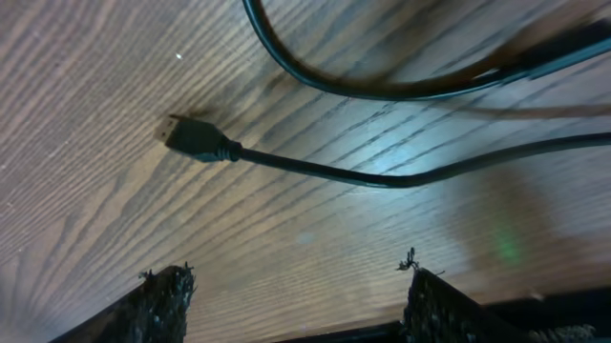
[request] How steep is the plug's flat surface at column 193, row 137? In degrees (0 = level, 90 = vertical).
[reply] 56 deg
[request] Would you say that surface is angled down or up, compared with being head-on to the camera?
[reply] up
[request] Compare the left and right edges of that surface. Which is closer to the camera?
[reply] right
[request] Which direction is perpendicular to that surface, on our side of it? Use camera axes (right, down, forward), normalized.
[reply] [-0.29, -0.29, -0.91]
